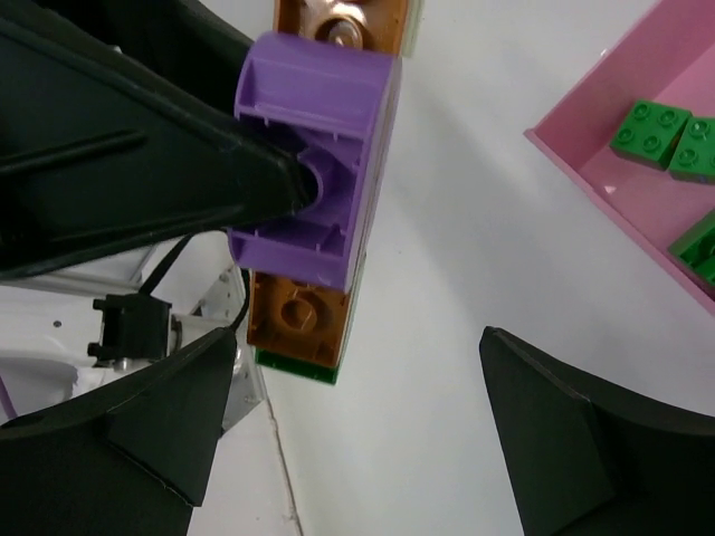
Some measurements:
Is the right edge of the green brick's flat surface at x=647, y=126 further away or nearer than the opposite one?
nearer
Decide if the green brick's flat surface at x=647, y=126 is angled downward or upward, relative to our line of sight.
upward
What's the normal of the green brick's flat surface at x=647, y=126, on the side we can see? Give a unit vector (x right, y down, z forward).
(-0.71, -0.19, -0.68)
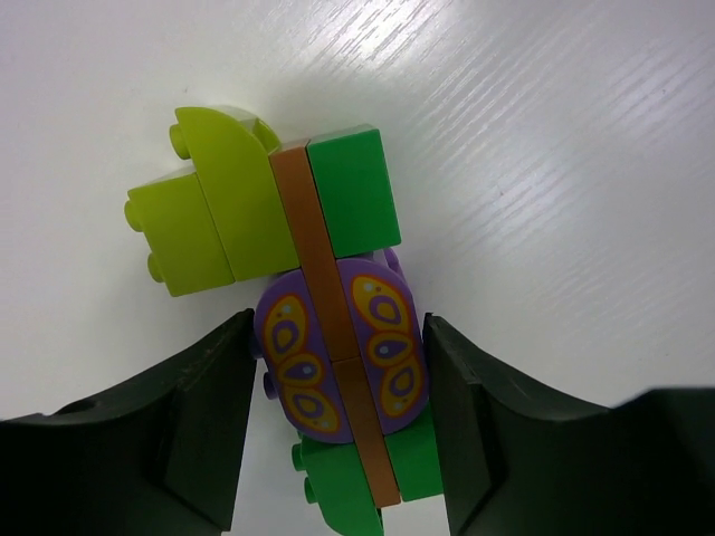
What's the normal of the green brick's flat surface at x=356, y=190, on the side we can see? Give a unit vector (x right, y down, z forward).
(0.09, 0.30, -0.95)
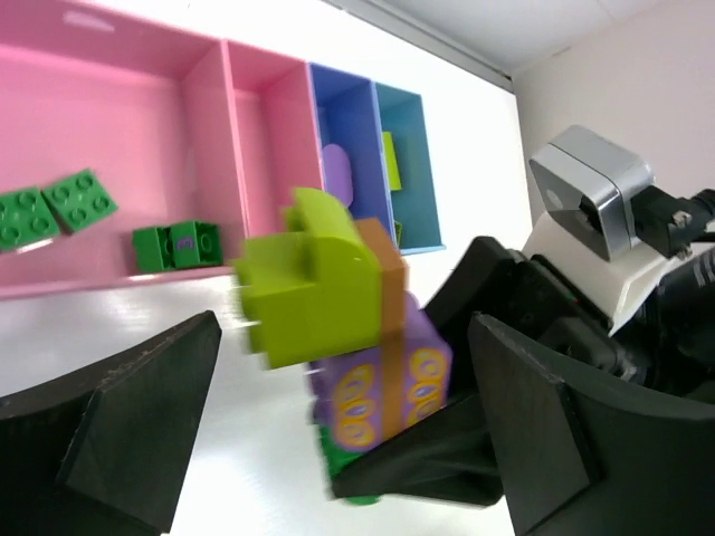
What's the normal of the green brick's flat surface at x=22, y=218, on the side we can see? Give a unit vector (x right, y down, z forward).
(0.66, -0.08, -0.74)
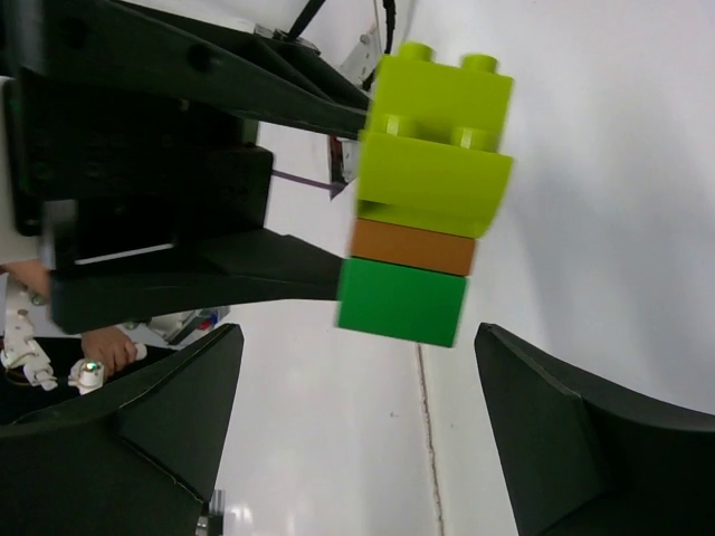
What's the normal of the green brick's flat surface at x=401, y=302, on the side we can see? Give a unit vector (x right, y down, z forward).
(-0.04, 0.22, -0.97)
